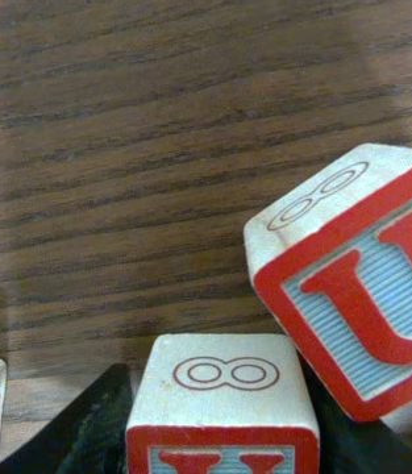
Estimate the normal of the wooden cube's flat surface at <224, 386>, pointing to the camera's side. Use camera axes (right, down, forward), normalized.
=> x=0.00, y=-0.96, z=-0.28
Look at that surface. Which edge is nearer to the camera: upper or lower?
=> lower
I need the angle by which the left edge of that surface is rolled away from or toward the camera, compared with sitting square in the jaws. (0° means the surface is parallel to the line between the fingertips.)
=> 0°
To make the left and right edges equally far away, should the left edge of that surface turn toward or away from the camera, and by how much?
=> turn it 1° away from the camera
